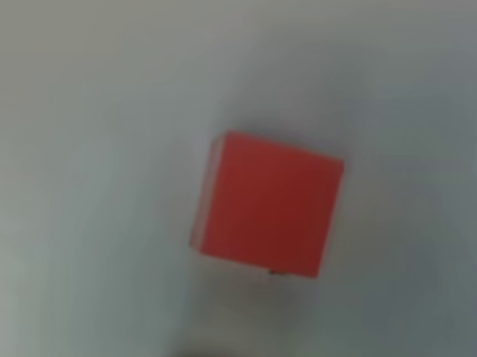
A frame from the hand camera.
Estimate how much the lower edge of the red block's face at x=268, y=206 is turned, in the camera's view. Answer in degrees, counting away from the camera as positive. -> 0
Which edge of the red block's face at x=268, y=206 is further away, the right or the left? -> right
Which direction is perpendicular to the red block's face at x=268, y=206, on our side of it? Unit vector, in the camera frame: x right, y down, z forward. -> (0.15, -0.04, -0.99)
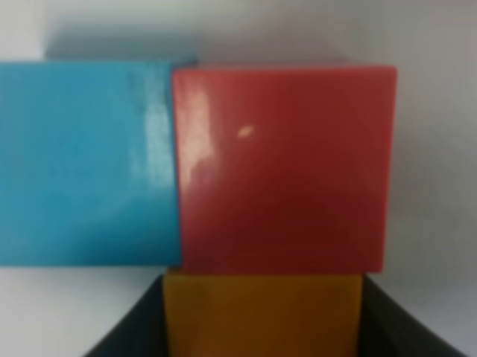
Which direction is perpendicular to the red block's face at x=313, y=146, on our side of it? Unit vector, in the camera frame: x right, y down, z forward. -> (-0.10, 0.18, -0.98)
